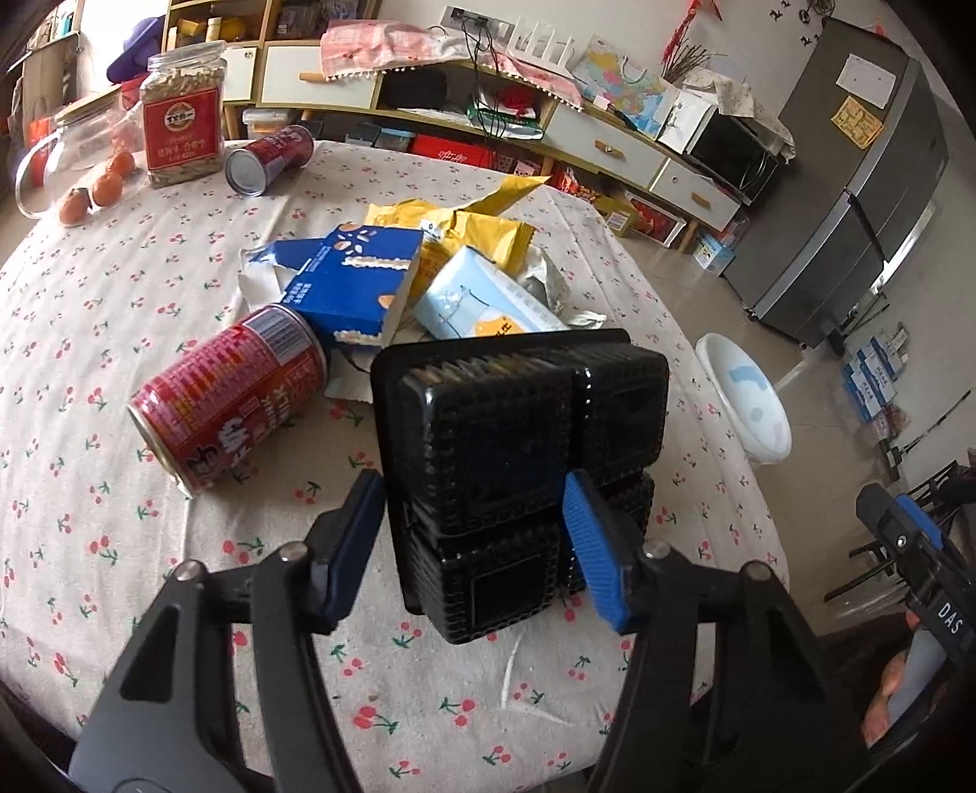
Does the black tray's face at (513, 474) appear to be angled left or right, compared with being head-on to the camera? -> Right.
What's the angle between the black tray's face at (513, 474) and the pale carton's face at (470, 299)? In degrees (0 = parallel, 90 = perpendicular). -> 40 degrees.
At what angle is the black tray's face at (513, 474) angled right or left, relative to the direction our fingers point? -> Right by 24 degrees.
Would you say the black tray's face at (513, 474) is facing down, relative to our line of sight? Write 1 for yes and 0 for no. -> 1
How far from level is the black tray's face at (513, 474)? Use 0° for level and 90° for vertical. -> 42 degrees.
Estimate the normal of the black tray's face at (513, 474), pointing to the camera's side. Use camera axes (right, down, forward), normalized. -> (0.45, 0.16, -0.88)
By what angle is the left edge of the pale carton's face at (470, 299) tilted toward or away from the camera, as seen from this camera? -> Away by 16 degrees.
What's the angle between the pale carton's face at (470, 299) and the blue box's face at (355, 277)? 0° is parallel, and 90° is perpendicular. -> 55 degrees.
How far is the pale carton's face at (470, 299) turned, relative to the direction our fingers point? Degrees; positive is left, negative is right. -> 16
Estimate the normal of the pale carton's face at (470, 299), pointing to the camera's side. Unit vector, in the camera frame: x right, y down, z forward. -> (-0.23, 0.22, -0.95)
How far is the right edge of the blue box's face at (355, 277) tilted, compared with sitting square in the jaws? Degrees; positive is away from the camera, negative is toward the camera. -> 6
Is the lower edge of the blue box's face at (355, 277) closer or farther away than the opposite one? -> Closer.
